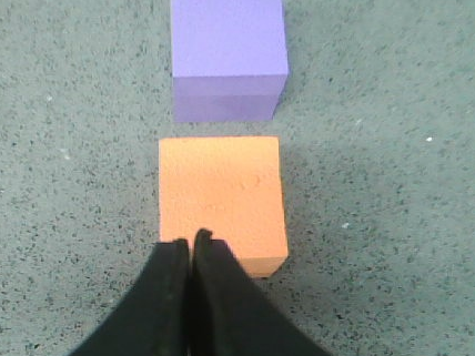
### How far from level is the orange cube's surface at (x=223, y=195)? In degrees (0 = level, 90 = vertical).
1°

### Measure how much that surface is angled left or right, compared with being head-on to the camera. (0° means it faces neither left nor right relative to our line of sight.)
Right by 4°

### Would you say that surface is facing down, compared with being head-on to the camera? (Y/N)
N

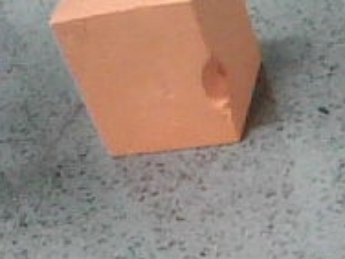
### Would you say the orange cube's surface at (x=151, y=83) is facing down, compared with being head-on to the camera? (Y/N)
Y

